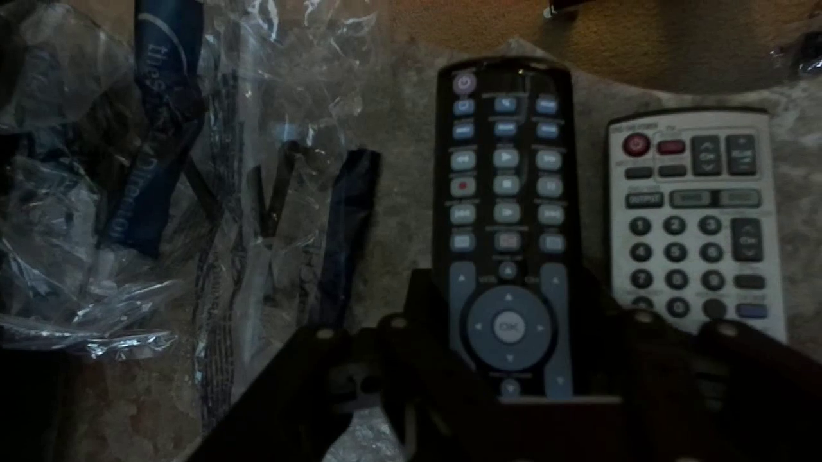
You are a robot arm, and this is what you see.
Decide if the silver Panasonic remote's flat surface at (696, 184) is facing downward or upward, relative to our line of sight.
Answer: up
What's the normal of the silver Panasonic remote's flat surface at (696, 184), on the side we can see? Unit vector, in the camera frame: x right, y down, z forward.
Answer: (-0.32, -0.20, -0.93)
